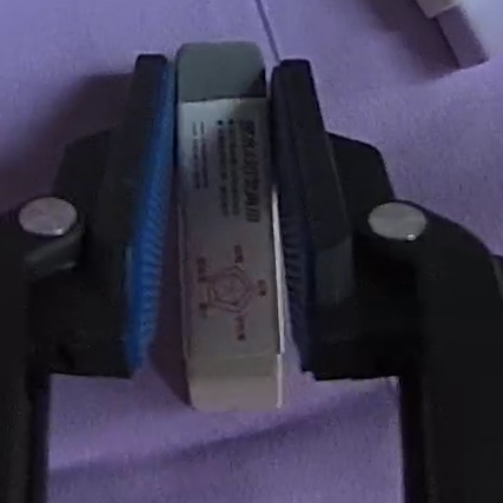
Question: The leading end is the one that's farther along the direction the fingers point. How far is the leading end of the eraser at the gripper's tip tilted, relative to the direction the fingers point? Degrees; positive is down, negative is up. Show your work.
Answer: Ends: upper (221, 42); lower (237, 413)
Axis, lower to upper (right, down, forward): (-0.04, -0.98, -0.17)
Fingers: (-0.03, -0.69, 0.73)
Result: -56

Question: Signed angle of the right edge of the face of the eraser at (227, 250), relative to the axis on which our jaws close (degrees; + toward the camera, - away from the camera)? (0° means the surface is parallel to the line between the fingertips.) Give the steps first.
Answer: Normal (right, down, forward): (0.10, 0.17, -0.98)
Line between the fingertips: (1.00, -0.01, 0.04)
Result: -3

